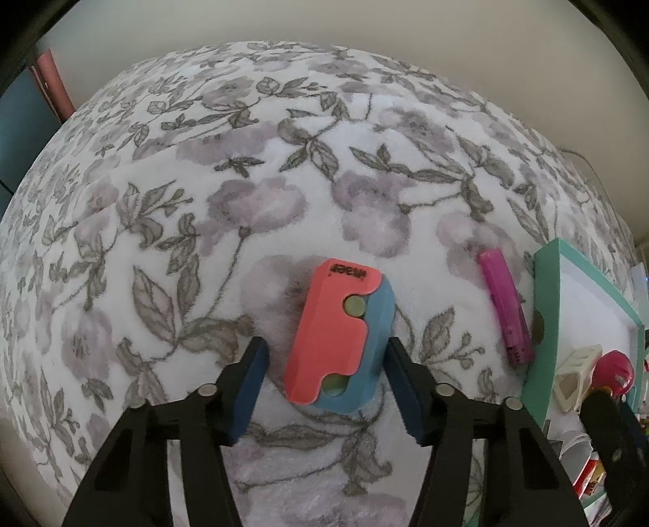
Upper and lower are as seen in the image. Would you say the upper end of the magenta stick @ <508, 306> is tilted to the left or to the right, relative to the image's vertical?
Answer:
left
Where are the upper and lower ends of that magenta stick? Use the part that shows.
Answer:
<487, 249> and <522, 365>
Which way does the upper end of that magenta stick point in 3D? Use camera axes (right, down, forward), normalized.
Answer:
x=-0.21, y=-0.90, z=0.37
